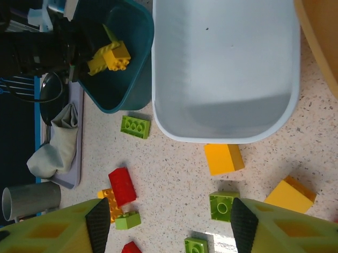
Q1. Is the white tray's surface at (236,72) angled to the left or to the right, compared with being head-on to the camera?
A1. left

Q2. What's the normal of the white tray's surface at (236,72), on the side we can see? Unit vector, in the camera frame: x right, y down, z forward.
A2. (-0.63, -0.04, -0.78)

